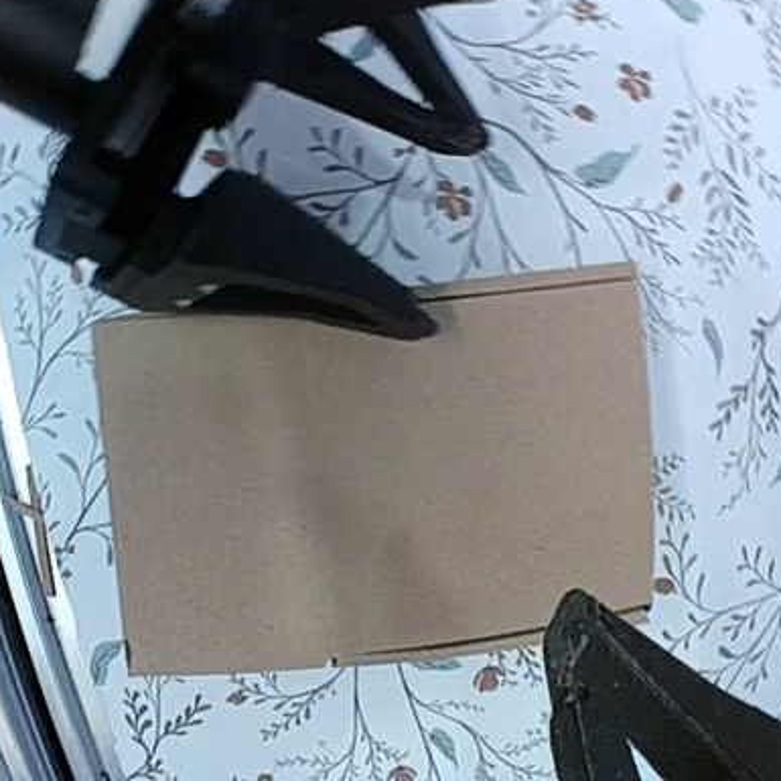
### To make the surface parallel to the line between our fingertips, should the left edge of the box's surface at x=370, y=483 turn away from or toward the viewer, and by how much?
turn it 5 degrees toward the viewer

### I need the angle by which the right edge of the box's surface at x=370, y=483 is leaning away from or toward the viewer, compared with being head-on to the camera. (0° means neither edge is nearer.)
5 degrees away

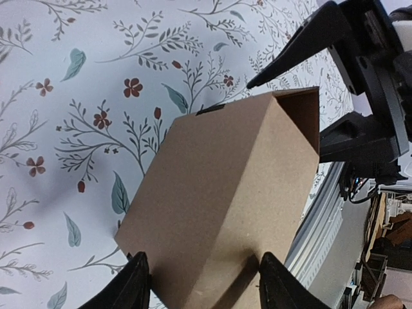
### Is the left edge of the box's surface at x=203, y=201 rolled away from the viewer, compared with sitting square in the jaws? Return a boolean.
true

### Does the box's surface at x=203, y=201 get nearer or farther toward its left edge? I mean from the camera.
farther

